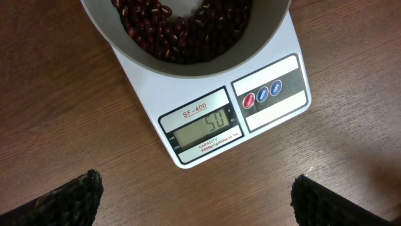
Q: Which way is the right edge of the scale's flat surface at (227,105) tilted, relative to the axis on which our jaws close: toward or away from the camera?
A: away
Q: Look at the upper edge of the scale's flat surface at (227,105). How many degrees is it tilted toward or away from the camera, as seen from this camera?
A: toward by 15 degrees
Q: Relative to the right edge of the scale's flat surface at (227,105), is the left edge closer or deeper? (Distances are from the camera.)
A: closer
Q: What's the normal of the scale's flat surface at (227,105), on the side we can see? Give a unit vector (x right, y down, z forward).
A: (0.17, 0.28, -0.95)
